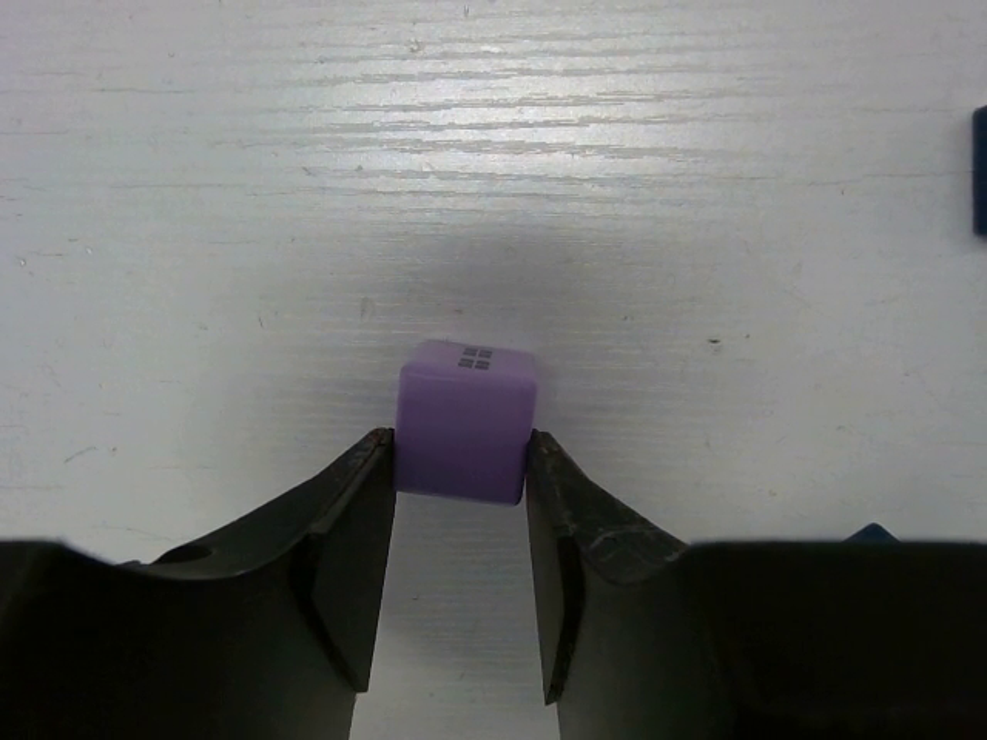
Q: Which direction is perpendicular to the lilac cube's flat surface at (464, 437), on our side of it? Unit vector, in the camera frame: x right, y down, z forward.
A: [-0.03, 0.24, -0.97]
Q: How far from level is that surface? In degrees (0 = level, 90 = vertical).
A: 1 degree
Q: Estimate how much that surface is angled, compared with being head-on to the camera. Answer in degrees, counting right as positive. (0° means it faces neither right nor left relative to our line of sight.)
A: -5
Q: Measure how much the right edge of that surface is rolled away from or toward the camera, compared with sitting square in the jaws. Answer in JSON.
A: {"direction": "toward", "degrees": 2}
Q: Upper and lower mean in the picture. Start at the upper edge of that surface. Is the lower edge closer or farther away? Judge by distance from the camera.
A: farther away
